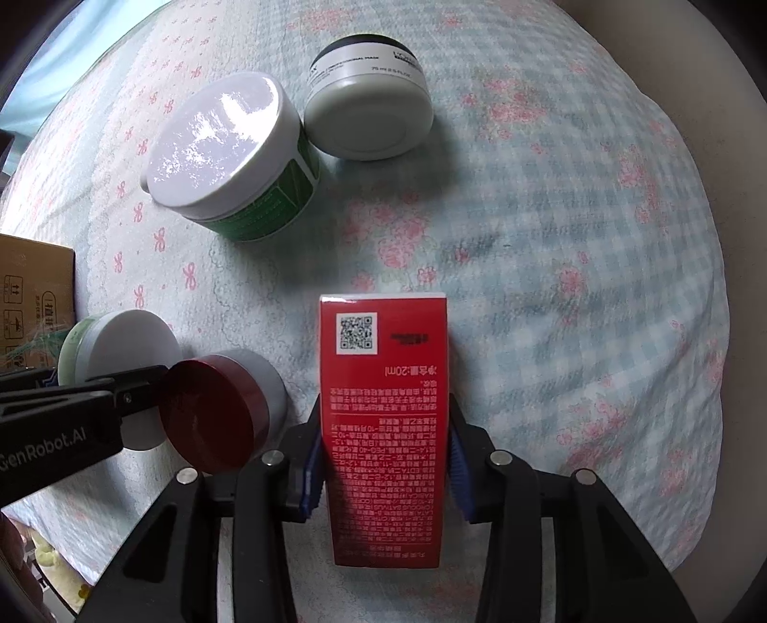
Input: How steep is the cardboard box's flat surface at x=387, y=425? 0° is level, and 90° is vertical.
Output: 6 degrees
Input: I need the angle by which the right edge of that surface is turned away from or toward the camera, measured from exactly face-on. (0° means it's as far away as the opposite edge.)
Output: toward the camera by 2 degrees
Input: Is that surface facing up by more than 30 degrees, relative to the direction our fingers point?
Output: no
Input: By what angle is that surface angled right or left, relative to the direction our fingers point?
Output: left by 3 degrees
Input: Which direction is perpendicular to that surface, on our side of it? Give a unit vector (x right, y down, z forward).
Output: [-0.05, -0.15, -0.99]
